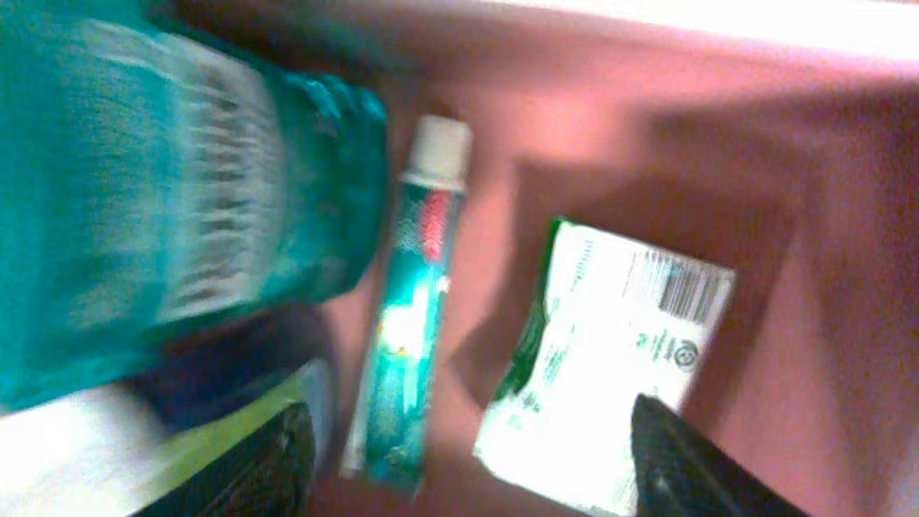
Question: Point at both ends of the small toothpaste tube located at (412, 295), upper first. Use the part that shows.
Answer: (448, 118) and (374, 485)

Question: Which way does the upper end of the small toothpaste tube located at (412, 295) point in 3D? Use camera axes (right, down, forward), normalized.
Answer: x=0.21, y=-0.94, z=-0.27

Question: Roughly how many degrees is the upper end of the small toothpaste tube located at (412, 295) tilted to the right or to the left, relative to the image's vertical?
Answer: 12 degrees right.

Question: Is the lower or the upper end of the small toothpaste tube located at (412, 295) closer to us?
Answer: Upper.

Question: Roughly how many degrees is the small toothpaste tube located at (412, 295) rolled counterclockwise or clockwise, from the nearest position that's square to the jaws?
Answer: 12 degrees CW.

